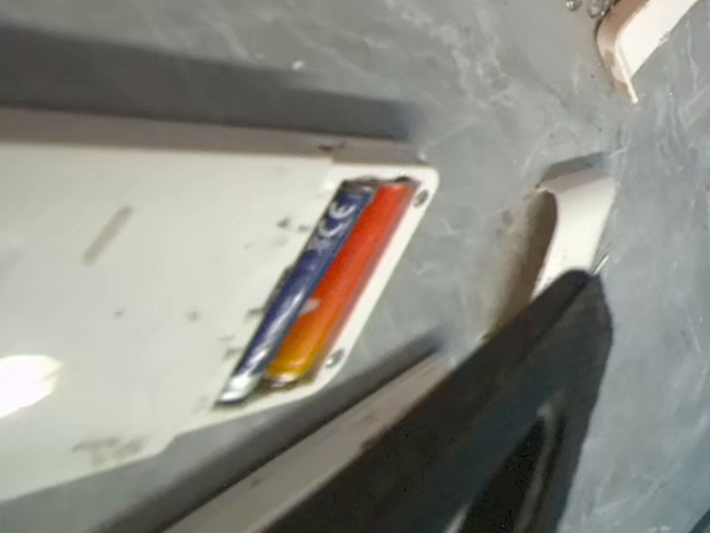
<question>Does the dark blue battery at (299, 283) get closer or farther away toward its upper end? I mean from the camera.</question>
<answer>closer</answer>
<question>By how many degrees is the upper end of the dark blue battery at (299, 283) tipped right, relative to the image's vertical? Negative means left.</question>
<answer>30</answer>
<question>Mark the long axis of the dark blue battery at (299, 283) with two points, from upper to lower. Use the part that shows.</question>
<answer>(359, 180) and (229, 404)</answer>
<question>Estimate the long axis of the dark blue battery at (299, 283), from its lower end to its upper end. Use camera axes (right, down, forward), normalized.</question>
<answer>x=0.35, y=-0.85, z=-0.40</answer>
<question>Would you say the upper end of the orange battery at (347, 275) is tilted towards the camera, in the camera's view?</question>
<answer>yep</answer>
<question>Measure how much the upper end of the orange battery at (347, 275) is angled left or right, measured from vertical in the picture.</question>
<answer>right by 30°</answer>
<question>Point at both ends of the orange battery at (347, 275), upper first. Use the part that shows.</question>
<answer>(403, 179) and (281, 386)</answer>
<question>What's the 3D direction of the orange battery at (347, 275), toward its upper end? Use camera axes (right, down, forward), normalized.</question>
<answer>x=0.37, y=-0.87, z=-0.32</answer>
